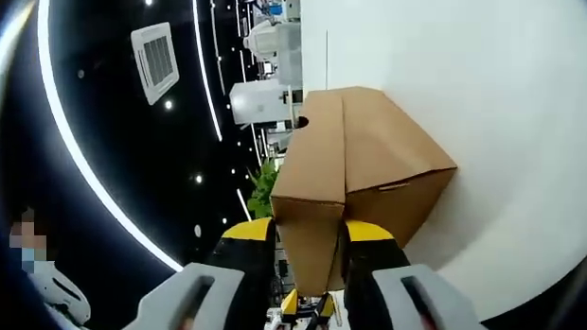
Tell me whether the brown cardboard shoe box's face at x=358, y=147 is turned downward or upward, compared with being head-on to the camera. Up
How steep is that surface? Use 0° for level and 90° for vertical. 88°
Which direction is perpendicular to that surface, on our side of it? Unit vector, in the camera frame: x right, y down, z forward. (-0.03, -0.74, -0.67)
